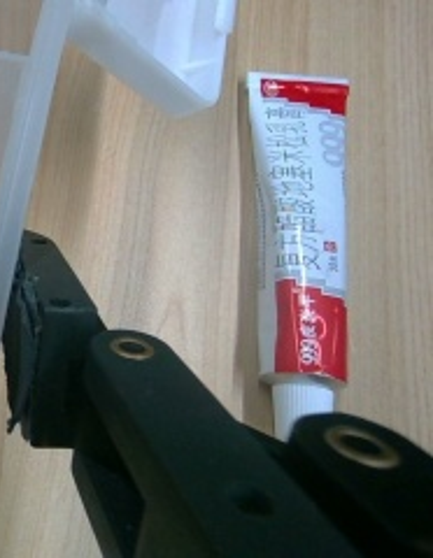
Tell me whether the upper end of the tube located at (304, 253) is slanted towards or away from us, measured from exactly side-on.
away from us
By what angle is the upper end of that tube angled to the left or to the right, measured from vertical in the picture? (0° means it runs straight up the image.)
to the left by 1°
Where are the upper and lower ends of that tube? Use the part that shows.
(299, 62) and (308, 442)
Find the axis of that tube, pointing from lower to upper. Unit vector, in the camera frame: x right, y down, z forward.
[0.04, -0.91, 0.41]
